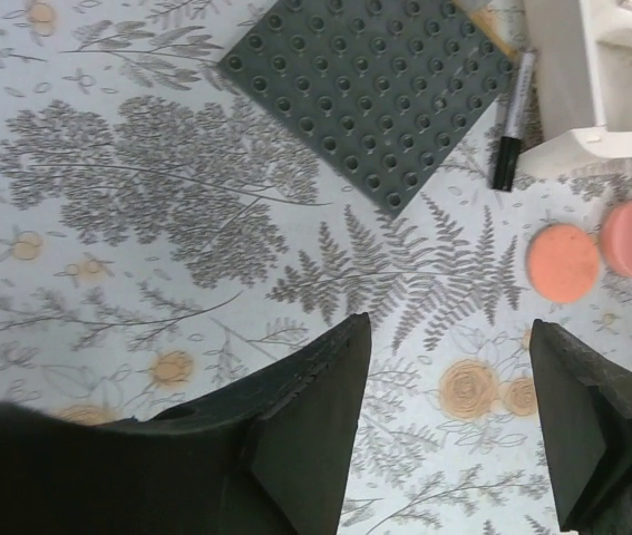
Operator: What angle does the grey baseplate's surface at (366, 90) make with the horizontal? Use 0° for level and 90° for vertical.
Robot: 1°
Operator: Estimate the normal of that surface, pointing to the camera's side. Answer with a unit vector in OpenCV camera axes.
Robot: (0.01, 0.01, -1.00)
